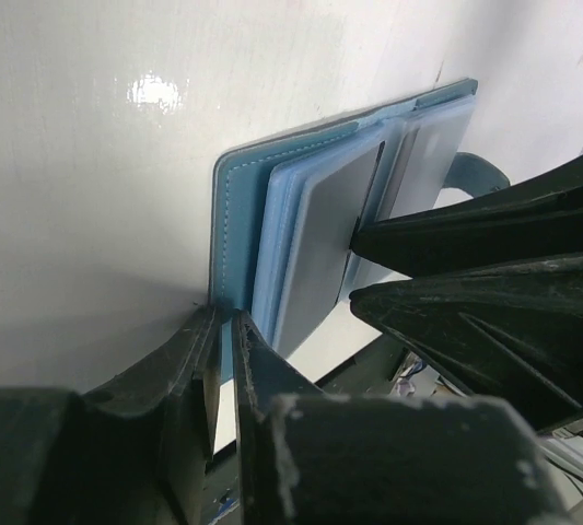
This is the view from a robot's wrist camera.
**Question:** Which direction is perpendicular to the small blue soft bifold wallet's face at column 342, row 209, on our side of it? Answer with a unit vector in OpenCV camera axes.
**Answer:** x=0.75, y=0.48, z=-0.45

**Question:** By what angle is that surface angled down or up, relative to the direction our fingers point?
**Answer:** 9° up

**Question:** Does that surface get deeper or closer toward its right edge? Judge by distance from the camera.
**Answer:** deeper

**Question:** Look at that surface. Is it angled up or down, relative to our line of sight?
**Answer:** down

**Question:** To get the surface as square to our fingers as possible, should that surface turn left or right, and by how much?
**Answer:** turn it 45° left

